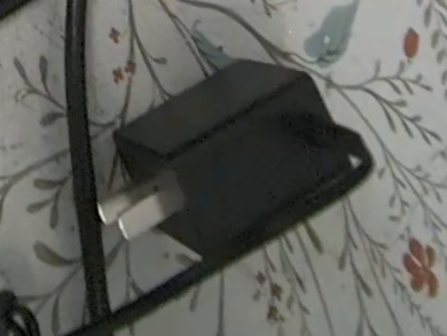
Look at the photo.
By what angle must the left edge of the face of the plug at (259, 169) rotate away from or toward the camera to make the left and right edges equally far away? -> Turn it away from the camera by 38°
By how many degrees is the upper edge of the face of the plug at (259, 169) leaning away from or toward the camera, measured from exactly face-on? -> Toward by 10°
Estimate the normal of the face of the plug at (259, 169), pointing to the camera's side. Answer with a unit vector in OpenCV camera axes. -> [0.58, 0.15, -0.80]
